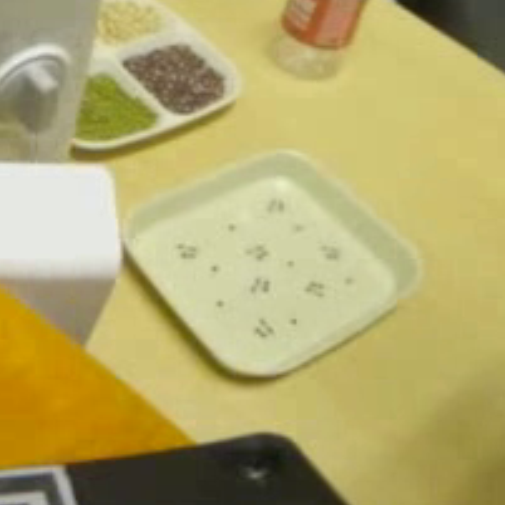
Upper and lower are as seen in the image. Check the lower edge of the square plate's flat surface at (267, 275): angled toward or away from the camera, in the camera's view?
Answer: toward
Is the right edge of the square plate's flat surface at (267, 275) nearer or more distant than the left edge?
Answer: more distant
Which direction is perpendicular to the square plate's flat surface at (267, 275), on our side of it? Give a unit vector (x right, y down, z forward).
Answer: [0.27, -0.55, -0.79]
